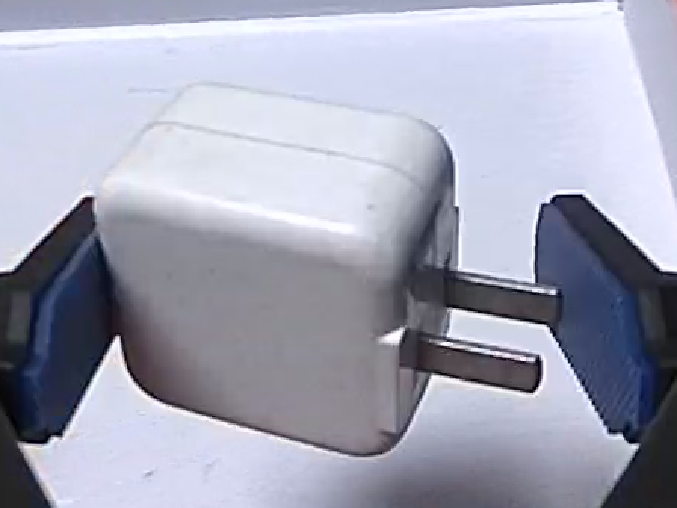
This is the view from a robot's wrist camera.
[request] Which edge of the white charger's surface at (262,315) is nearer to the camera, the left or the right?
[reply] right
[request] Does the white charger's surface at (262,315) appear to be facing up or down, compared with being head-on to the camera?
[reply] down
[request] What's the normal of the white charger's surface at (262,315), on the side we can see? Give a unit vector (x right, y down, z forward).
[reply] (-0.30, 0.61, -0.74)
